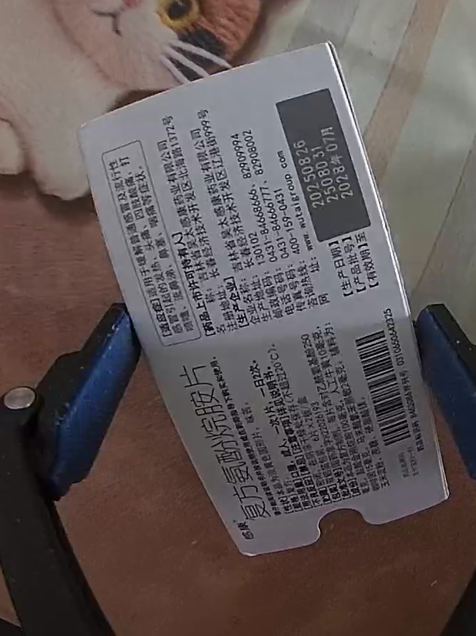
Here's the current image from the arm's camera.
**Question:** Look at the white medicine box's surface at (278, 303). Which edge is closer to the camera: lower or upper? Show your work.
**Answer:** Normal (right, down, forward): (-0.09, 0.28, -0.95)
Result: Upper

